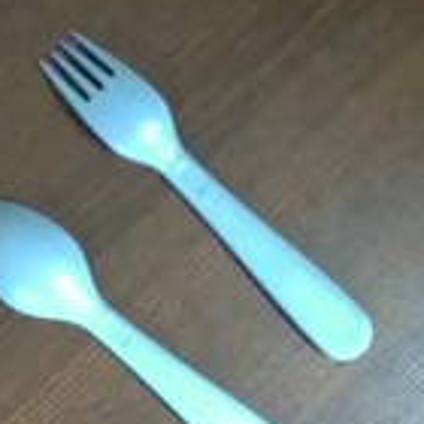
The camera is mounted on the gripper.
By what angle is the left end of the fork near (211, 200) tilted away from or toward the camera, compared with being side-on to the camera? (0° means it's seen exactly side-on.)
Toward by 8 deg.
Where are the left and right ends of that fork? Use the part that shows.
(56, 46) and (363, 351)
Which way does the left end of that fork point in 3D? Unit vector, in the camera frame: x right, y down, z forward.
x=-0.70, y=-0.70, z=-0.14
